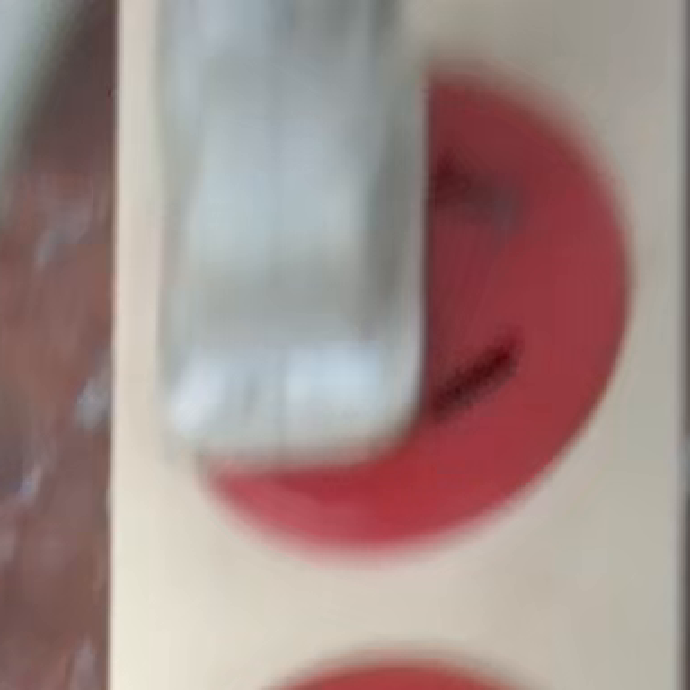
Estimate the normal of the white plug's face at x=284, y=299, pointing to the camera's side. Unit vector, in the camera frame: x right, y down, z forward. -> [0.01, 0.54, -0.84]
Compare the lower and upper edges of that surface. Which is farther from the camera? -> lower
